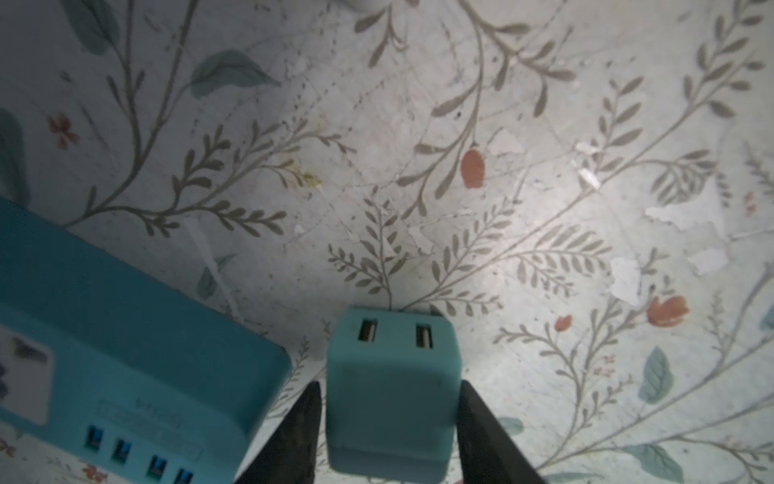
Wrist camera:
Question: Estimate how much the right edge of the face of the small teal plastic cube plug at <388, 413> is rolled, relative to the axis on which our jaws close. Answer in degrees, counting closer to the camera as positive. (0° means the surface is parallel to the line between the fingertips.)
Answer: 4

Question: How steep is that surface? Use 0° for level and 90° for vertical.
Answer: 8 degrees

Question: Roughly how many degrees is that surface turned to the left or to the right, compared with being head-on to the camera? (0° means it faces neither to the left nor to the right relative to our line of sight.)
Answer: to the left by 4 degrees

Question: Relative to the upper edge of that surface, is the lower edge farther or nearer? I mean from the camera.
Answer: farther

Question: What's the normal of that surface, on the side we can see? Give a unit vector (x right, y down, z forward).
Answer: (-0.06, 0.19, -0.98)

